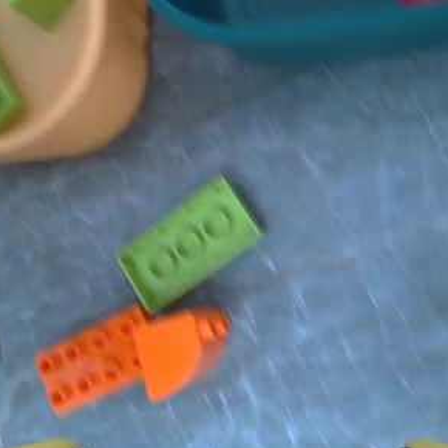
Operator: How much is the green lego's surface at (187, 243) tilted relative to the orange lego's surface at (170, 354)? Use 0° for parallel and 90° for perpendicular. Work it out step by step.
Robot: Normal (right, down, forward): x=-0.37, y=-0.09, z=-0.93
Other normal: x=-0.33, y=-0.08, z=-0.94
Result: 2 degrees
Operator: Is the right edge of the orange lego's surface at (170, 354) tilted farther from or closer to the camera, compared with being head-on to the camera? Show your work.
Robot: Normal (right, down, forward): x=-0.33, y=-0.08, z=-0.94
Result: Closer
